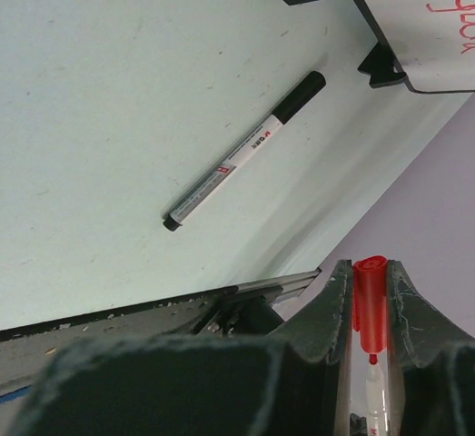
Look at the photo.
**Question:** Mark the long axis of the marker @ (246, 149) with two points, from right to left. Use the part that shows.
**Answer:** (322, 75) and (166, 227)

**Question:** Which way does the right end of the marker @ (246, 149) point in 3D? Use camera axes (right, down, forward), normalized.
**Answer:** (0.68, -0.72, -0.14)

